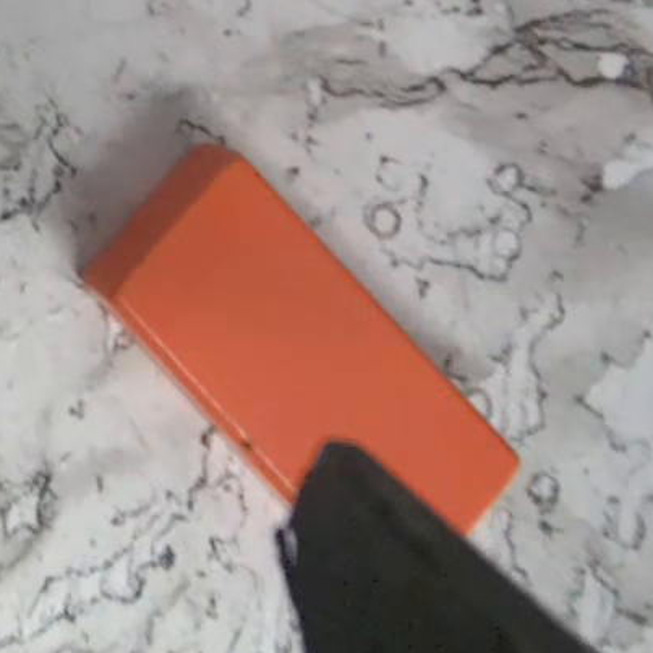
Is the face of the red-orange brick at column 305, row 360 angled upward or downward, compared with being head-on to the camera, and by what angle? downward by 14 degrees
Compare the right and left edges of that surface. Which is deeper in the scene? the right edge
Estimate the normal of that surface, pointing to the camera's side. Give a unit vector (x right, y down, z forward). (0.47, 0.20, -0.86)
